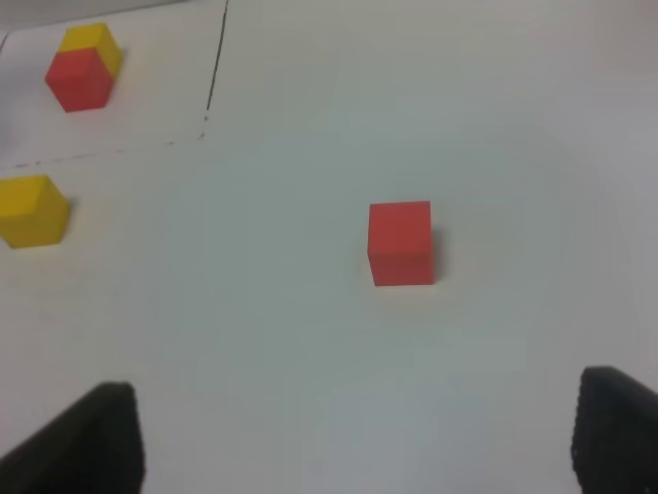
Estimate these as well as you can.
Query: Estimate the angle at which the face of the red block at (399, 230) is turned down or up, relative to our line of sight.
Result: up by 38°
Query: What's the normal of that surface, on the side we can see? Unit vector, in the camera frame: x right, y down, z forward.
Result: [-0.16, -0.60, -0.79]
